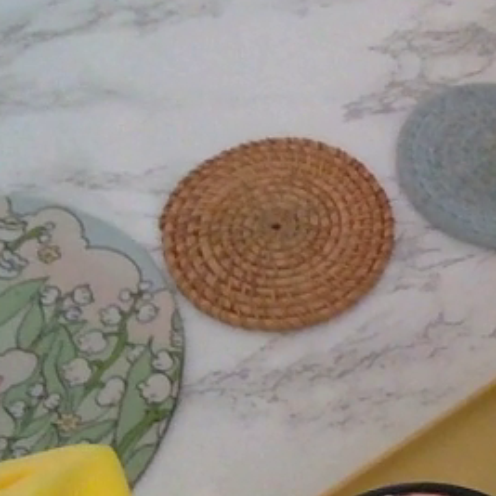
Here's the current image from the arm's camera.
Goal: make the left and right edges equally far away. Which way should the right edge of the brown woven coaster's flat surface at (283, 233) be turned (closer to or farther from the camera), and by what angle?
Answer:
Turn it 6 deg farther from the camera
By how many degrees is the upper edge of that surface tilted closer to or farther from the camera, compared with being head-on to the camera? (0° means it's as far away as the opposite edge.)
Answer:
33 deg farther from the camera
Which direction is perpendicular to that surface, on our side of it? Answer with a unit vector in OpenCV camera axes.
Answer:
(-0.12, -0.52, -0.84)
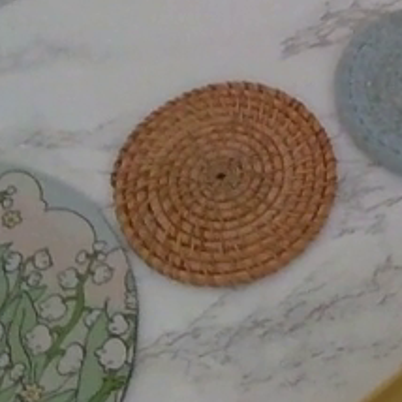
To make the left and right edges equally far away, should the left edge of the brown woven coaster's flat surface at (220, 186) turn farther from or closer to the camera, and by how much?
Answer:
Turn it 9 deg closer to the camera
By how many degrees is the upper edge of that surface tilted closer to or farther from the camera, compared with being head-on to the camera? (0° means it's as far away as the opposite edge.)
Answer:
26 deg farther from the camera
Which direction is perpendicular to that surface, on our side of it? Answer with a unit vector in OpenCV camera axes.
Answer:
(-0.16, -0.42, -0.89)
